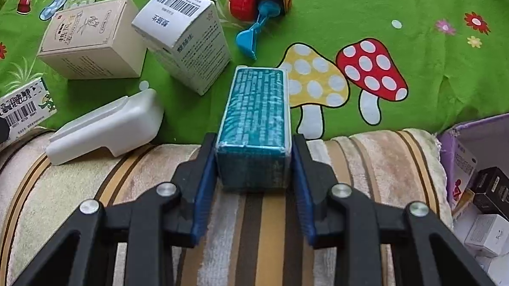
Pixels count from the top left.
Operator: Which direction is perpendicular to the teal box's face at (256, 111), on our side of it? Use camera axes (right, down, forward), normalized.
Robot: x=0.01, y=-0.68, z=-0.73
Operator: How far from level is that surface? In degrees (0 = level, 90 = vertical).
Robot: 32°.
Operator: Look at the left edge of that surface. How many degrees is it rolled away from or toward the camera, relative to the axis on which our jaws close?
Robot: 0°.
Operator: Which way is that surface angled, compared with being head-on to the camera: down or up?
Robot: Up.
